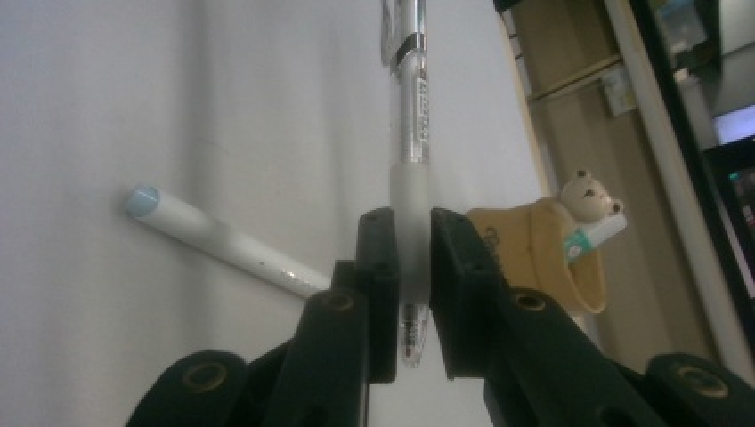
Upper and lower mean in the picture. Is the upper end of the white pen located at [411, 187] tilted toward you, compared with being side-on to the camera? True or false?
False
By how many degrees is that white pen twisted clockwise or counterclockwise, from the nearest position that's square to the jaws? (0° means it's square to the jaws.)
CCW by 1°
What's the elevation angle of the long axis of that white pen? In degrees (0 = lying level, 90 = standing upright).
9°
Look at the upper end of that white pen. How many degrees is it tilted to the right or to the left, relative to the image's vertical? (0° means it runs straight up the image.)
Left by 1°
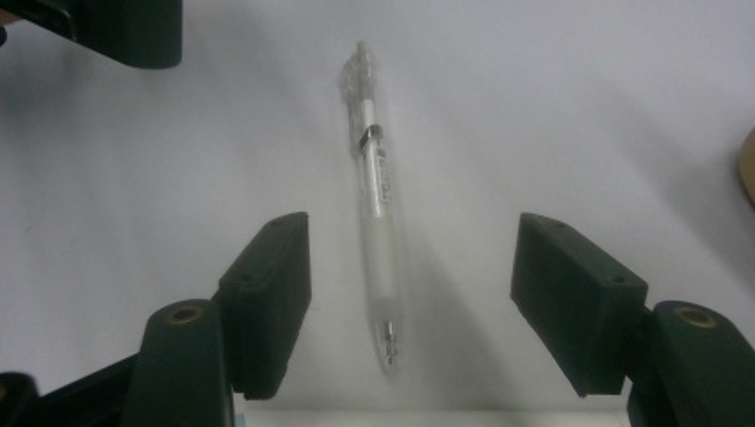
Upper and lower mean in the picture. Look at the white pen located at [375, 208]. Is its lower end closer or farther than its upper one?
Closer
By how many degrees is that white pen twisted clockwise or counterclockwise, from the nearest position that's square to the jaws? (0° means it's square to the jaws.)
CCW by 9°
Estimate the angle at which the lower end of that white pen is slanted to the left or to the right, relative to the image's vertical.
Right by 7°
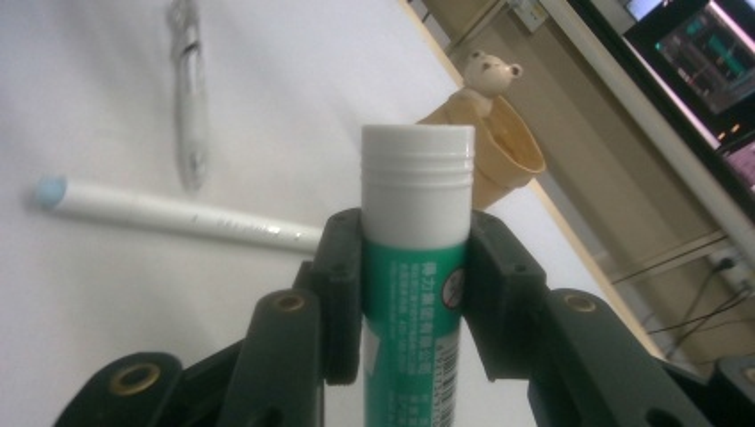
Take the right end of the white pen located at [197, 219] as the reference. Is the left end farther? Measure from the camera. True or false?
False
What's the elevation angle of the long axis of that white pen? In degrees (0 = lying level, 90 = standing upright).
0°
